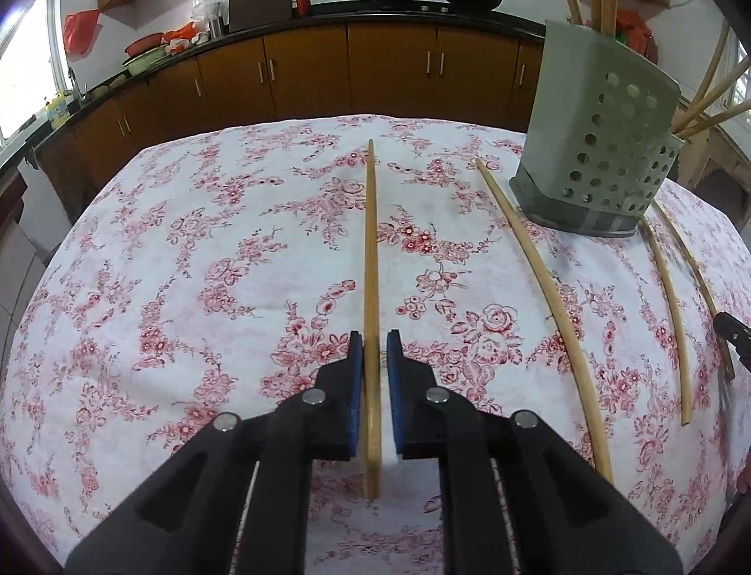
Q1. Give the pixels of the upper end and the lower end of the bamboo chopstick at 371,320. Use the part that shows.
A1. 371,139 and 372,498

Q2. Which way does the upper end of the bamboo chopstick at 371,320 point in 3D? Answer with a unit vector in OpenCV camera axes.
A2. [-0.01, -0.79, 0.61]

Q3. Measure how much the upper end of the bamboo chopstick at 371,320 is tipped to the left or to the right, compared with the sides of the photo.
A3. 0°

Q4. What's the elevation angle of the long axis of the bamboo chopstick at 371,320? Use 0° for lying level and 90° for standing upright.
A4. 2°

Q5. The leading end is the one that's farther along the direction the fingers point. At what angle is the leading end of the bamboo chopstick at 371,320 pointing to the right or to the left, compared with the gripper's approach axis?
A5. 0°

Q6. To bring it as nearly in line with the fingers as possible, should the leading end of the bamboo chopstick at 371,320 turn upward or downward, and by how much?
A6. turn it down by 34°

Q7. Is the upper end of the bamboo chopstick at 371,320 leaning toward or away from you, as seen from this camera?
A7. away

